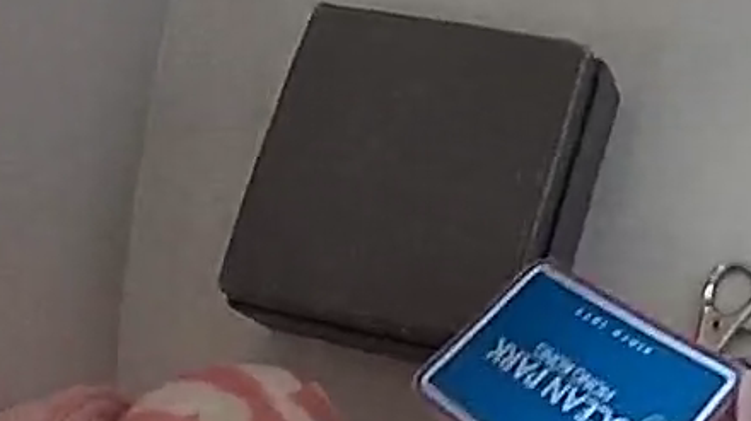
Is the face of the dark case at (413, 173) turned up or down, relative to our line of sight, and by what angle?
up by 22°

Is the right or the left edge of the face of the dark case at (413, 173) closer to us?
right

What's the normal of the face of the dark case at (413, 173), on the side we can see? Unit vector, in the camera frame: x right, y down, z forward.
x=-0.35, y=-0.33, z=-0.88

